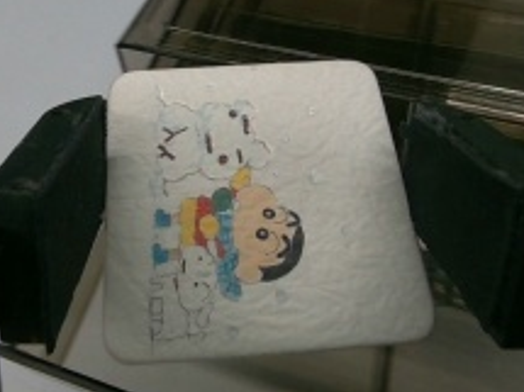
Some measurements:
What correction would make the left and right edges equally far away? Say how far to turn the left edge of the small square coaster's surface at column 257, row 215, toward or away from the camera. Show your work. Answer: Normal (right, down, forward): [0.09, -0.24, -0.97]
Result: turn it away from the camera by 5°
